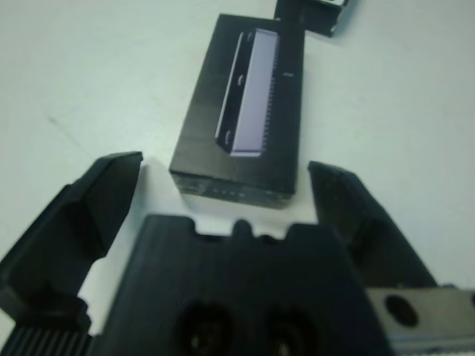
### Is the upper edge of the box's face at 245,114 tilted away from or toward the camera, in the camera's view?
Away from the camera

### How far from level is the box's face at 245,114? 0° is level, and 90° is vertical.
1 deg

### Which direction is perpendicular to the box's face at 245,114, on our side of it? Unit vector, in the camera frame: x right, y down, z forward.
x=0.07, y=-0.39, z=-0.92

